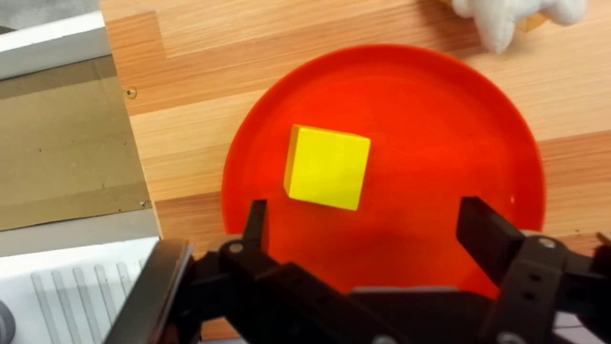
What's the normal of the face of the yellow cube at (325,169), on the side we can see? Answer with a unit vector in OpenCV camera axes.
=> (-0.10, 0.20, -0.98)
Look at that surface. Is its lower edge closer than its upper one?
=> no
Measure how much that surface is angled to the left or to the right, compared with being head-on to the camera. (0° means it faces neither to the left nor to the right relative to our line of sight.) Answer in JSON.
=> {"direction": "left", "degrees": 3}
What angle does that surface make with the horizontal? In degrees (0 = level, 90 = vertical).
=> 3°
